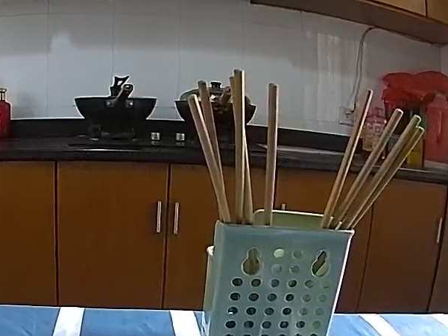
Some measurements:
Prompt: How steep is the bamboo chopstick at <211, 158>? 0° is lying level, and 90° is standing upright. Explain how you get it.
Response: Ends: lower <228, 222>; upper <192, 95>
Axis, upper to lower (right, down, forward): (0.21, 0.84, 0.51)
Up: (0.08, -0.99, -0.09)
Result: 59°.

